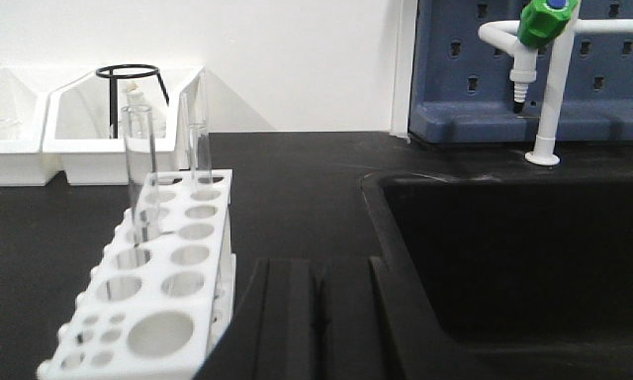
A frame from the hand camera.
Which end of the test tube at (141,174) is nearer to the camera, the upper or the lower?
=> upper
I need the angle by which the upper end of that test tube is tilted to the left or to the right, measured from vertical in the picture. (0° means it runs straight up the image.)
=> 5° left
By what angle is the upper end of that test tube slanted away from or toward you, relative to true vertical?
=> 1° away
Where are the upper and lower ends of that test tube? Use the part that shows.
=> (135,104) and (147,243)
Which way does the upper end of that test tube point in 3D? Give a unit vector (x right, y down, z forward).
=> [0.04, -0.91, -0.41]
